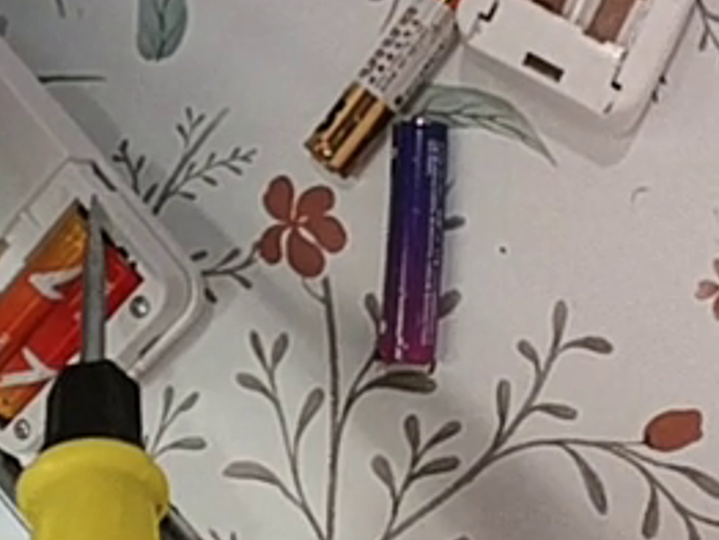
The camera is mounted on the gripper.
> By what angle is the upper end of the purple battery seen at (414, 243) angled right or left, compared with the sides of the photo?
3° right
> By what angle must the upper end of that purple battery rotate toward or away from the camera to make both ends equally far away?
turn it 3° toward the camera
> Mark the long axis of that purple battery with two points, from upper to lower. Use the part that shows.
(420, 119) and (405, 366)
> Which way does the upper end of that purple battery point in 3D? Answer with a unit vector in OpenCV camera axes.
(0.07, -1.00, 0.03)
